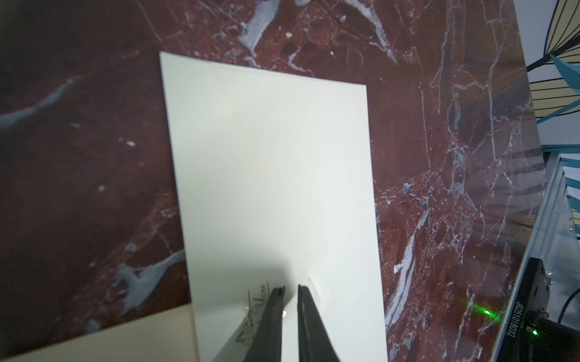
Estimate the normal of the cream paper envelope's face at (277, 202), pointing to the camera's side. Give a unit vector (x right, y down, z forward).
x=0.48, y=0.00, z=-0.88
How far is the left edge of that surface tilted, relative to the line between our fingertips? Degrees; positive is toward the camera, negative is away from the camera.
28
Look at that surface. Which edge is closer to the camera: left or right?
Left.
